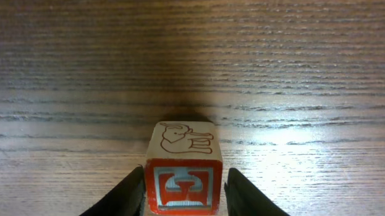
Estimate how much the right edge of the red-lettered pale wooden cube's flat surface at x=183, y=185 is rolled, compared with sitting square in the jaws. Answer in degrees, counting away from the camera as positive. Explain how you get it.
Normal (right, down, forward): (0.01, 0.32, -0.95)
Line between the fingertips: (1.00, 0.01, 0.03)
Result: -1
